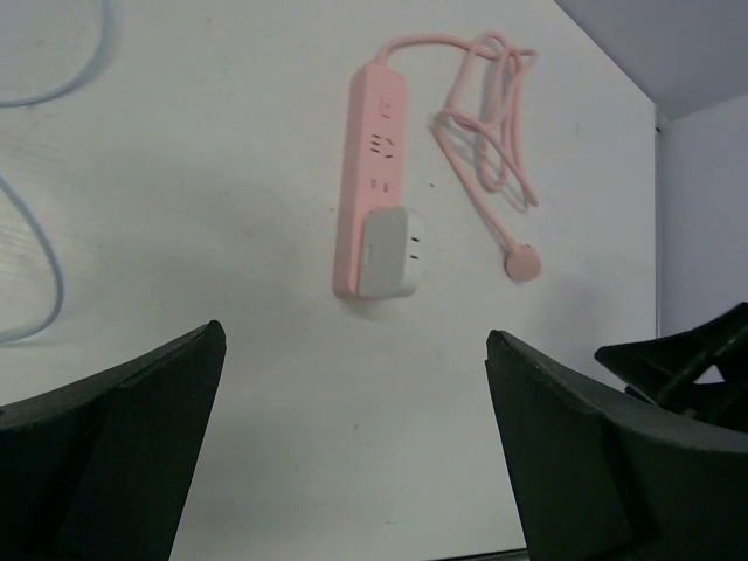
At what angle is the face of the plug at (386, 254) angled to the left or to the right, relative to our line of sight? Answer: 53° to the left
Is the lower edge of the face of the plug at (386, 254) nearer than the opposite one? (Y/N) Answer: Y
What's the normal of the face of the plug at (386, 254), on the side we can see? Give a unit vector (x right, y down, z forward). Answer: x=-0.79, y=-0.17, z=-0.58
